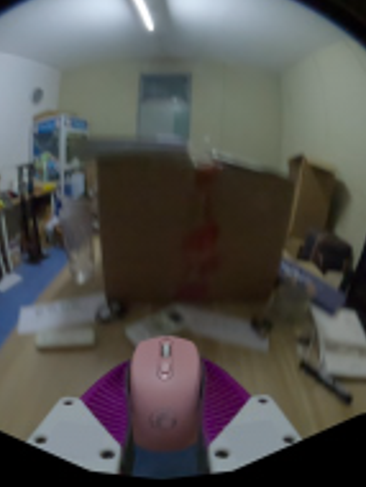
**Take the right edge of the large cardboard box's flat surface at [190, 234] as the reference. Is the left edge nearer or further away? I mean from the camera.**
nearer

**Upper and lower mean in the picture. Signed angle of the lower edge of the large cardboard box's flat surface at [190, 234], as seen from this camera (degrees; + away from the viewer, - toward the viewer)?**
19

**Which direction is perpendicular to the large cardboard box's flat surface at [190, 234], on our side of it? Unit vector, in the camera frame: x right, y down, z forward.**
[0.15, 0.36, -0.92]

